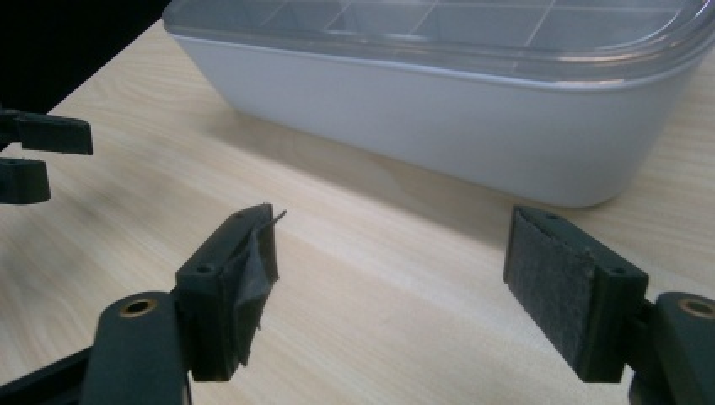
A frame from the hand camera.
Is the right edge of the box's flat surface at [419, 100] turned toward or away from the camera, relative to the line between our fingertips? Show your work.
Normal (right, down, forward): x=-0.52, y=0.81, z=-0.27
Line between the fingertips: x=1.00, y=0.01, z=0.01
Result: toward
